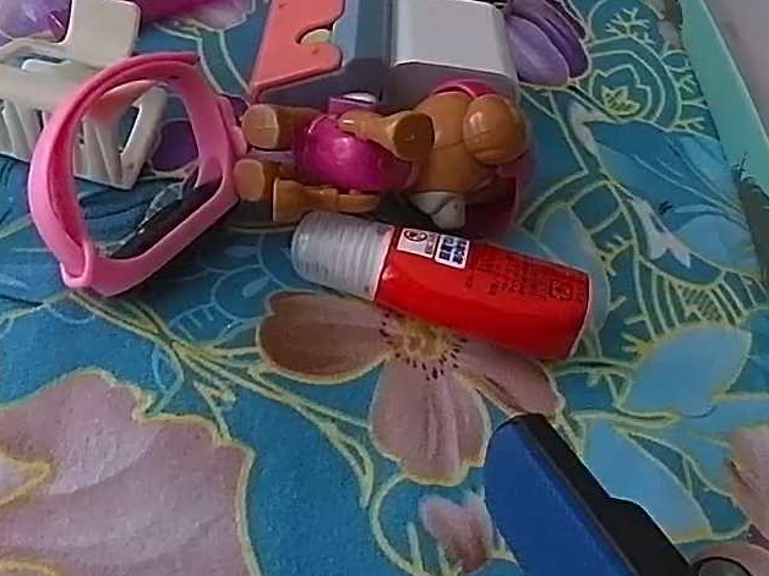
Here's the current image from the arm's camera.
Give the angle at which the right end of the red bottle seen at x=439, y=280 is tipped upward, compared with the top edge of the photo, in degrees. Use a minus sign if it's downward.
-17
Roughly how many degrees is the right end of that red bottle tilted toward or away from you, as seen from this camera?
Toward by 3°
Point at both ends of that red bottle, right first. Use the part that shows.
x=584, y=324 and x=292, y=237
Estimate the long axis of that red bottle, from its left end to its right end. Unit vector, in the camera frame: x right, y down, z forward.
[0.95, 0.29, -0.12]
